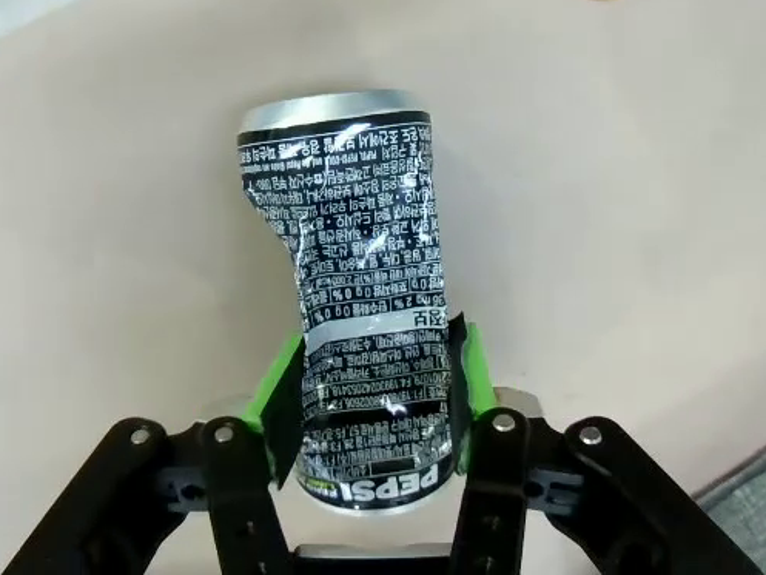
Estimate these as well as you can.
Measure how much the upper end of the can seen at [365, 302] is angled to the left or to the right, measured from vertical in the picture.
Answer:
To the left by 6 degrees.
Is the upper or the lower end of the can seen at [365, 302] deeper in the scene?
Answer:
The lower end.
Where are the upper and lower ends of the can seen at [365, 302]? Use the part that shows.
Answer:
[341, 92] and [388, 511]
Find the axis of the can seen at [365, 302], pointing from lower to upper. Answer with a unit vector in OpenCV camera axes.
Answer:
x=-0.10, y=-0.96, z=-0.25
